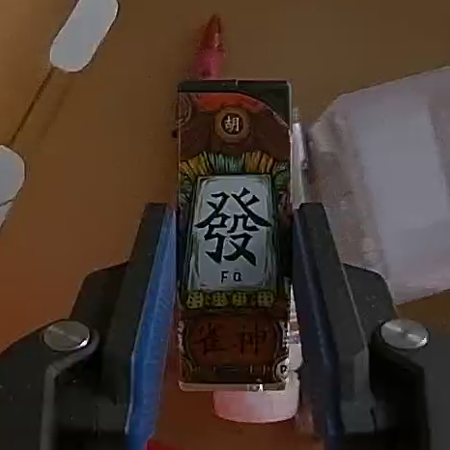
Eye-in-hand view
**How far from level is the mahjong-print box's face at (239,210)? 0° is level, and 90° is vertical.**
5 deg.

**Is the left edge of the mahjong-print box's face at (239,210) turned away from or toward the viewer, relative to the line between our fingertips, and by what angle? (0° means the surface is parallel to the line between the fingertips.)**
0 deg.

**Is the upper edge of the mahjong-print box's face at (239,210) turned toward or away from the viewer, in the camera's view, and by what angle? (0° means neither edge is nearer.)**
Away by 3 deg.

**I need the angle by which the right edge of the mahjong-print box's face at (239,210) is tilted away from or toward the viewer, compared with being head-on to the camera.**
Away by 1 deg.

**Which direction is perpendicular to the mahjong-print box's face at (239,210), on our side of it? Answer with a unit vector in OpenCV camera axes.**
x=0.00, y=-0.03, z=-1.00

